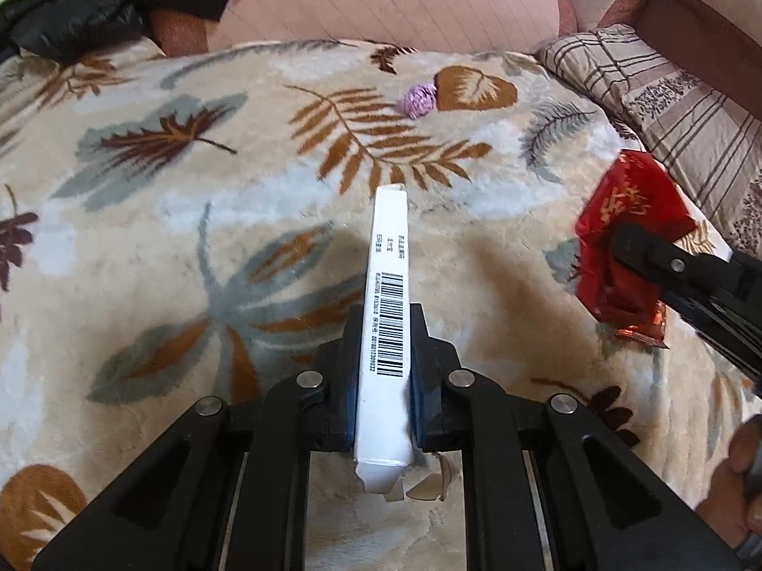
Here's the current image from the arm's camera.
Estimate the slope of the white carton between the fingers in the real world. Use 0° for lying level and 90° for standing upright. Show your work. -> Ends: upper (391, 184); lower (381, 493)
Axis, lower to upper (right, down, forward): [0.04, -0.71, 0.70]
Up: [0.20, -0.50, -0.84]
Result: 13 deg
